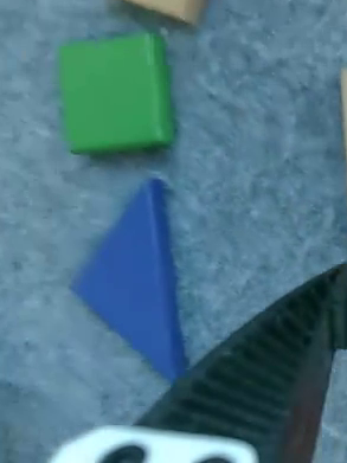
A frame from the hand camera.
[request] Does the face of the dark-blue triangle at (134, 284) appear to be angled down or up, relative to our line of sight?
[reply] down
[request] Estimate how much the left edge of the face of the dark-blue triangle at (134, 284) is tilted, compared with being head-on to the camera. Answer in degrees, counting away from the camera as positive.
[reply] 35
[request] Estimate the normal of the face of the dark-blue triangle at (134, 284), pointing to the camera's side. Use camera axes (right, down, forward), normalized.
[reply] [-0.52, 0.10, -0.85]
